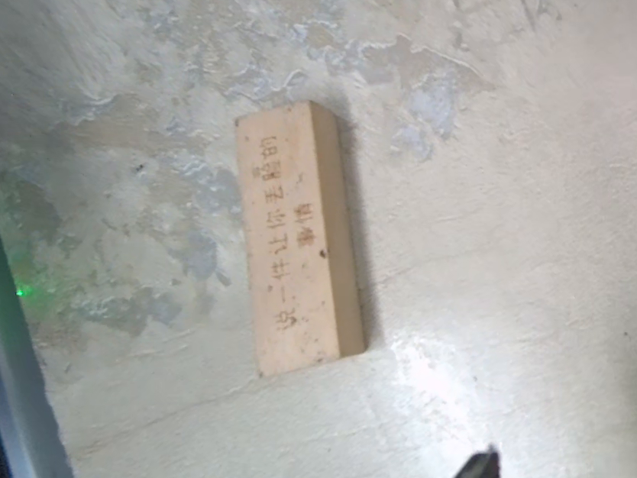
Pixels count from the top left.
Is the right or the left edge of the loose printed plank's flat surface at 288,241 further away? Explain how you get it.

Normal (right, down, forward): x=-0.54, y=-0.11, z=-0.84
Result: Left

